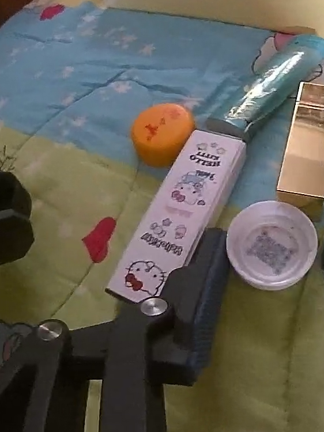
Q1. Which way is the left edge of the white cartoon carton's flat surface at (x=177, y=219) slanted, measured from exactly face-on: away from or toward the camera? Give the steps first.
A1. Normal (right, down, forward): [-0.30, -0.47, -0.83]
Result: away

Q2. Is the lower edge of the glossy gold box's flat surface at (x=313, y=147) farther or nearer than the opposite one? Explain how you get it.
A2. Normal (right, down, forward): [-0.26, -0.46, -0.85]
Result: nearer

